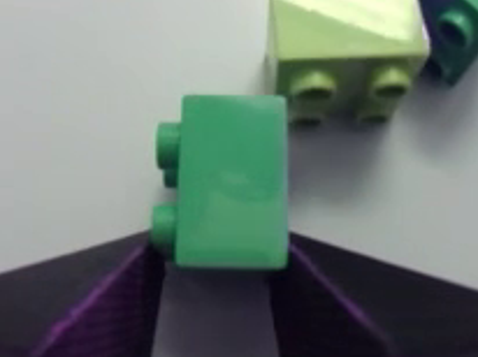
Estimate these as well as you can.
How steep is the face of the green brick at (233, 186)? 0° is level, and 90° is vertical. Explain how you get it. Normal (right, down, forward): (0.01, -0.21, -0.98)
Up: (-0.02, -0.25, -0.97)
Result: 3 degrees
